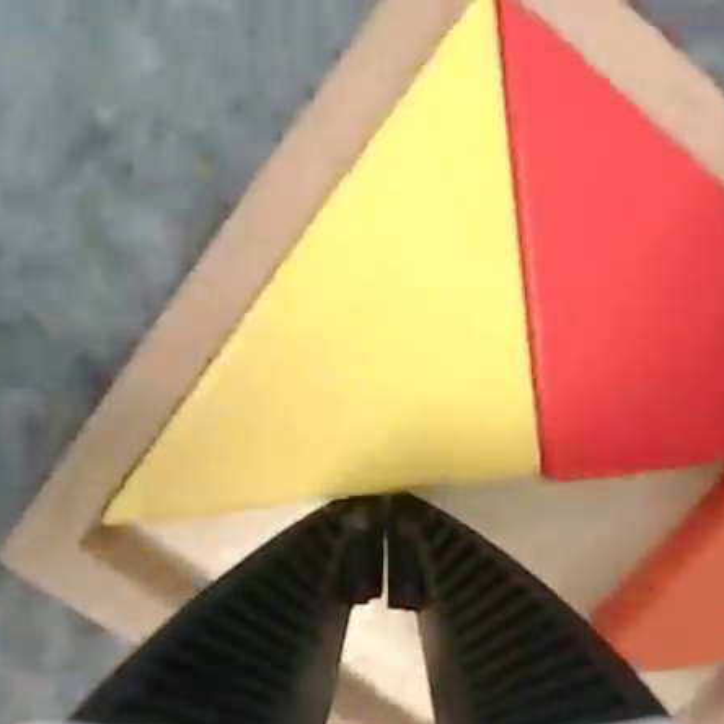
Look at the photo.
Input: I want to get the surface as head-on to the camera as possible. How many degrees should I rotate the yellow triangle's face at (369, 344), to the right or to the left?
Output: turn it 4 degrees right
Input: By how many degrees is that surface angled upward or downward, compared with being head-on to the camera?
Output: 11 degrees down
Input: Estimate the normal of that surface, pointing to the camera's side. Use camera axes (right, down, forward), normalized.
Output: (-0.07, 0.21, -0.97)
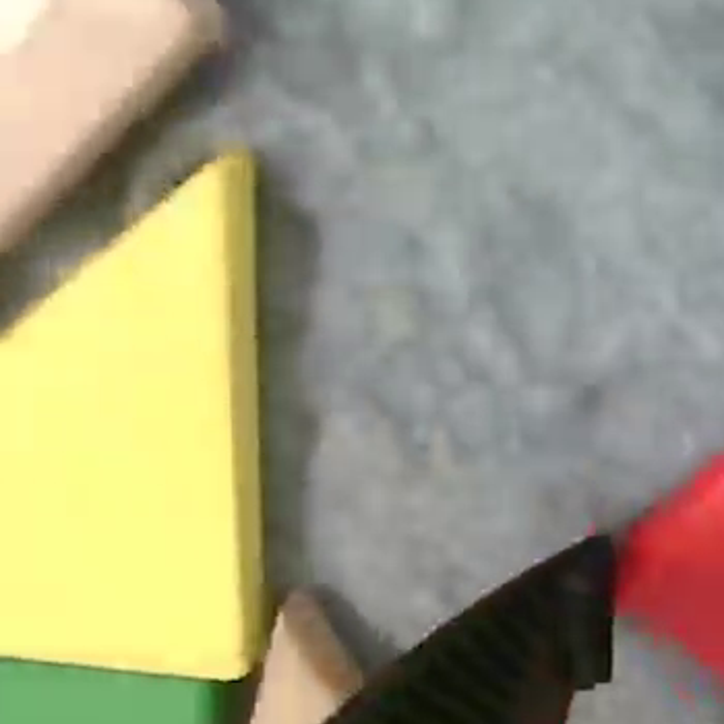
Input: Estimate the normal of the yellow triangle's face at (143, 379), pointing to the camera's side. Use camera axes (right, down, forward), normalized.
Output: (-0.29, 0.44, -0.85)
